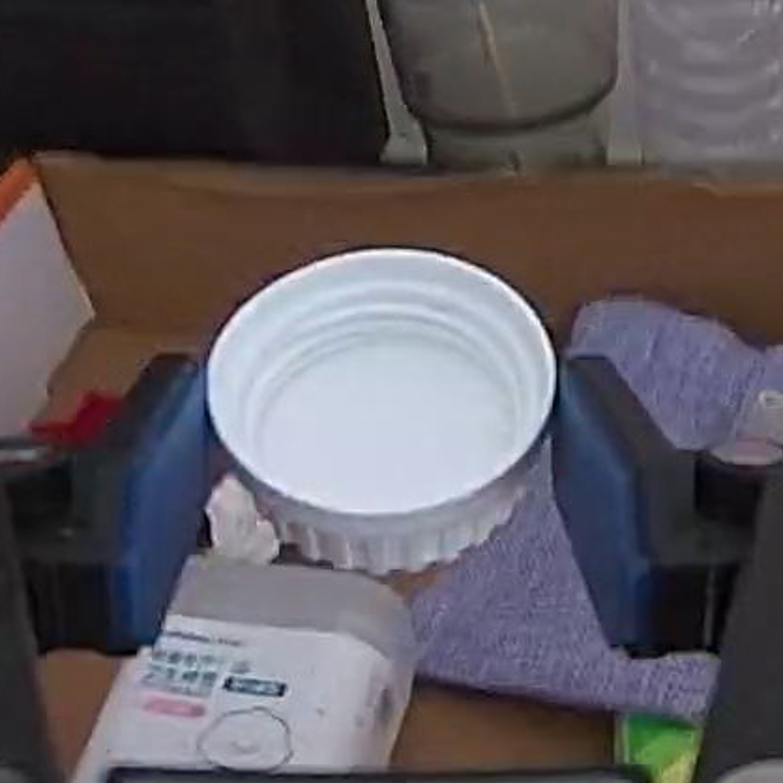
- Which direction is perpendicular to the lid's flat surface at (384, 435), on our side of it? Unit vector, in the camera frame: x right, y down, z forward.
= [-0.04, -0.59, -0.81]
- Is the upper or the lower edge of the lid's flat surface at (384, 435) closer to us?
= The lower edge.
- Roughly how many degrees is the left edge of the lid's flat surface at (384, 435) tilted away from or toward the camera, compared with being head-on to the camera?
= Away from the camera by 3°.
